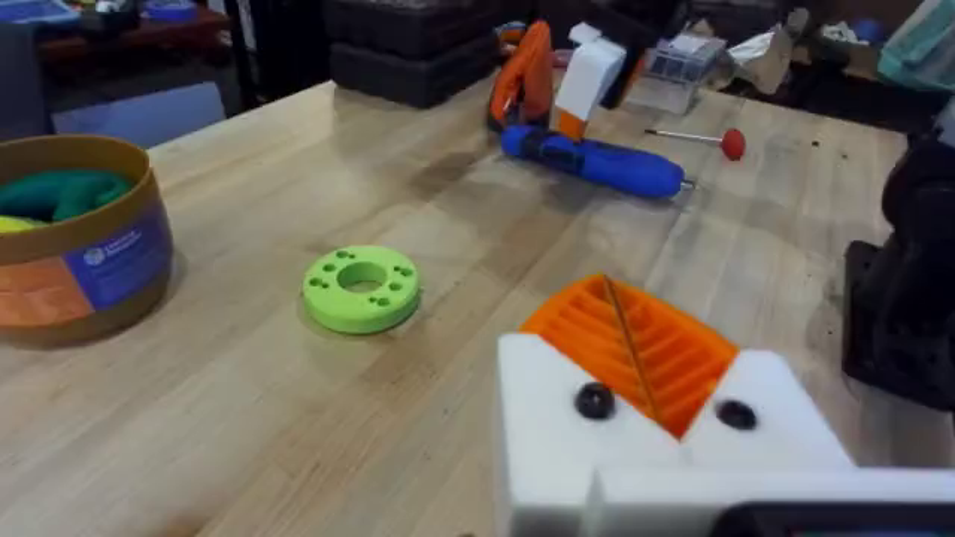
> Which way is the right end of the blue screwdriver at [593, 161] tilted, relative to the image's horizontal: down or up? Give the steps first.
Ends: right [690, 188]; left [502, 135]
Result: down
